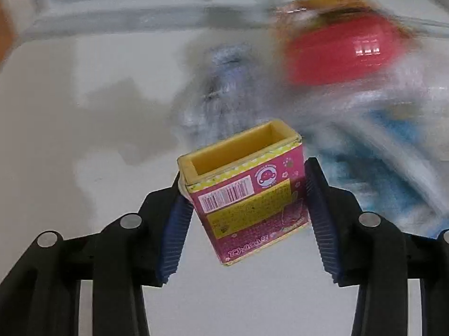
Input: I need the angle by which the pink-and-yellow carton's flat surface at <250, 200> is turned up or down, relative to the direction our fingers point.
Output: 2° down
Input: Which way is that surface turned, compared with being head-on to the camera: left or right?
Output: right
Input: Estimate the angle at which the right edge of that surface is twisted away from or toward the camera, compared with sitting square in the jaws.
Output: 22° away from the camera
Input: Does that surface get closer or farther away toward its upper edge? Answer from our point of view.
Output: closer
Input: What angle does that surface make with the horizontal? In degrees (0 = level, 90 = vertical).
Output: 60°
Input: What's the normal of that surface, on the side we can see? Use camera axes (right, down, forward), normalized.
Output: (0.32, 0.49, -0.81)
